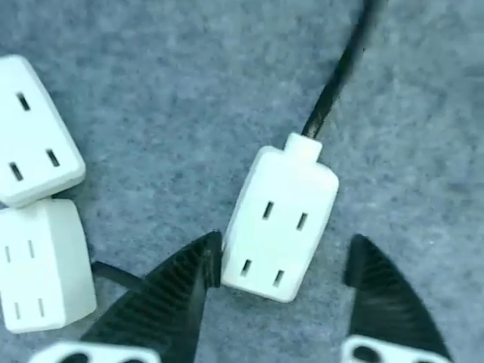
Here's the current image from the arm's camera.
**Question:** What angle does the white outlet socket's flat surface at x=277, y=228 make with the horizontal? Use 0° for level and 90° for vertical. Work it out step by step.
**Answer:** Normal (right, down, forward): x=-0.13, y=0.18, z=-0.98
Up: x=-0.18, y=0.22, z=-0.96
Result: 4°.

